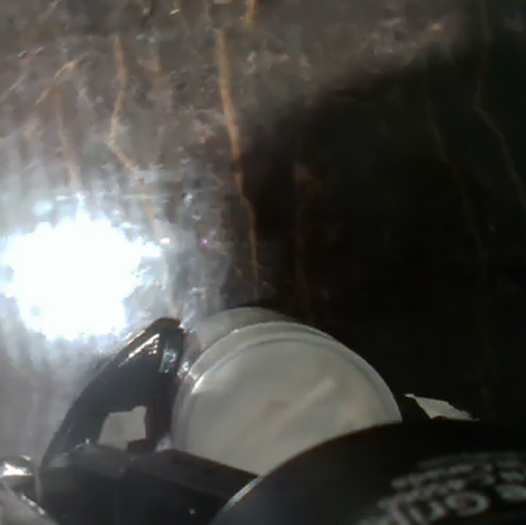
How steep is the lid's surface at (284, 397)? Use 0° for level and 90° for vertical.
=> 10°
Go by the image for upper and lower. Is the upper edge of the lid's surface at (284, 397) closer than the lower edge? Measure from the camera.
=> yep
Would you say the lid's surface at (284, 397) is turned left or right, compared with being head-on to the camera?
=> right
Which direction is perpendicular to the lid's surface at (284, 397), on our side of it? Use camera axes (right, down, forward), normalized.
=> (0.15, 0.20, -0.97)
